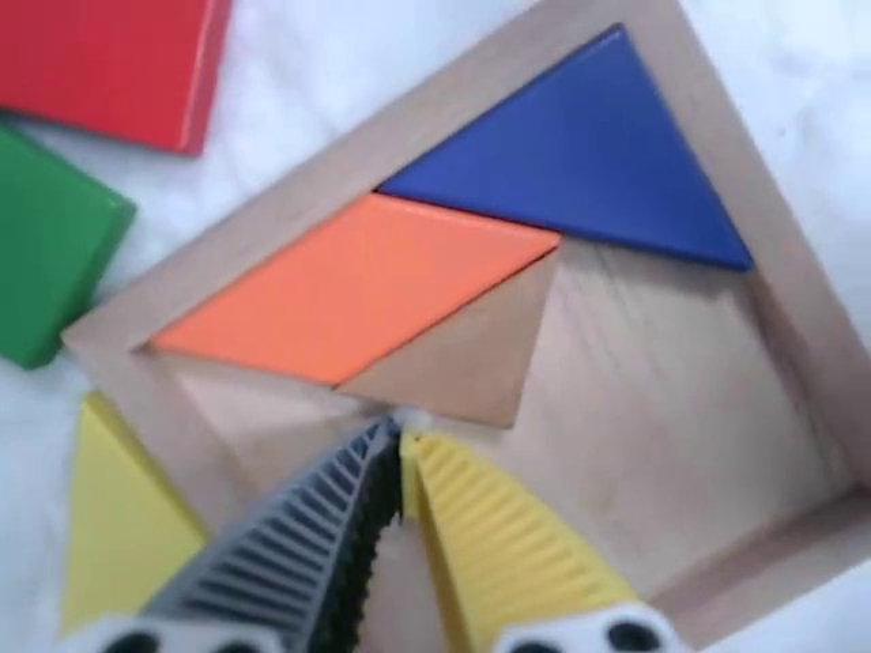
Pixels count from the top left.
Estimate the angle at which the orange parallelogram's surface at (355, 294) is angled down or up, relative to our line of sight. Down by 7°.
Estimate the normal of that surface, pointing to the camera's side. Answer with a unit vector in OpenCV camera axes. [0.01, 0.18, -0.98]
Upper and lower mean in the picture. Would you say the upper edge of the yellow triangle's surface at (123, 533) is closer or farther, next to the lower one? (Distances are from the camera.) Closer.
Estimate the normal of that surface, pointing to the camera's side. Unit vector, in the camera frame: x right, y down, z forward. [0.08, 0.12, -0.99]
